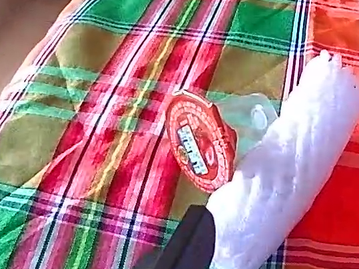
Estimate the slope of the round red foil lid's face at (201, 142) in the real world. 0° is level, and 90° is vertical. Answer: 77°
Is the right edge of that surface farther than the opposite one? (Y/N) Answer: N
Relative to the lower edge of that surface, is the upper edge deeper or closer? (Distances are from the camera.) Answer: Closer
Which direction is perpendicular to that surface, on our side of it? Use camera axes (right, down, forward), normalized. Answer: (-0.83, 0.29, -0.47)
